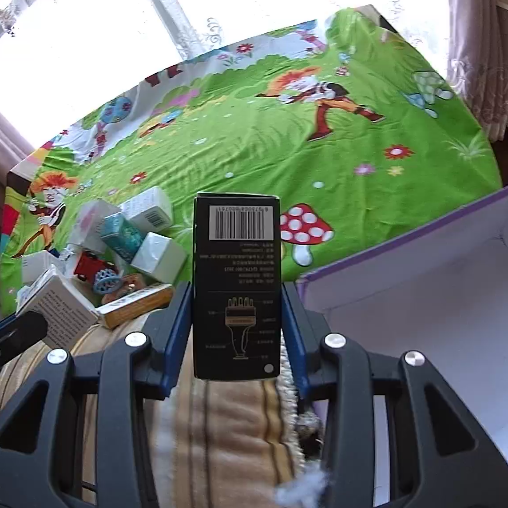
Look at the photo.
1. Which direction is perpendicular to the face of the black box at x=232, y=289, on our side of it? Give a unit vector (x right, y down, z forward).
[0.15, -0.06, -0.99]
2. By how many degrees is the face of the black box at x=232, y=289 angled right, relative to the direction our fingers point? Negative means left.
6
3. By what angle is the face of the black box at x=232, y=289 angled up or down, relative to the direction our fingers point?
26 degrees up
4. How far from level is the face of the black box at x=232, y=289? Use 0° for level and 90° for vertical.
39 degrees
